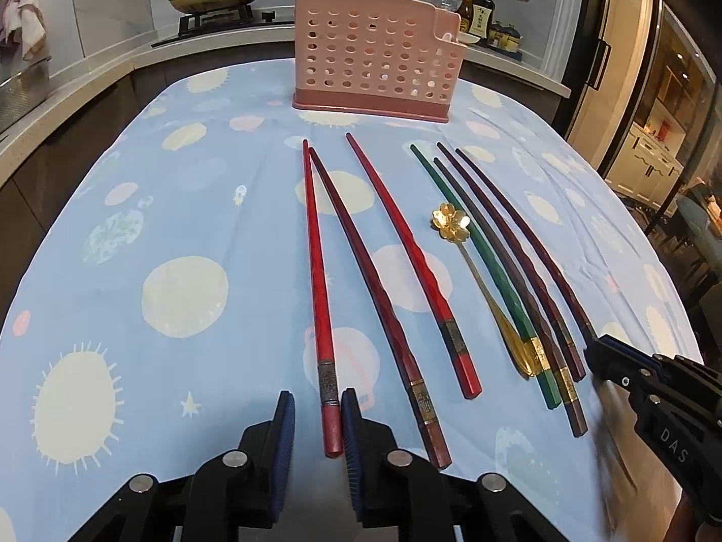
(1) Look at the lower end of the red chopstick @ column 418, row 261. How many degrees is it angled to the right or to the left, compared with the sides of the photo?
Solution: Right by 26°
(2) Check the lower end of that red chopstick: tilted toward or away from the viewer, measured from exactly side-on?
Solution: Toward
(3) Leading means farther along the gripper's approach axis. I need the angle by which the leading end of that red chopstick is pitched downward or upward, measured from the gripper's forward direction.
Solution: Up by 43°
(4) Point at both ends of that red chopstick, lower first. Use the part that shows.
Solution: column 474, row 397 and column 346, row 133
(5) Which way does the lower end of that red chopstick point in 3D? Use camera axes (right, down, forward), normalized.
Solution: (0.26, 0.76, -0.60)
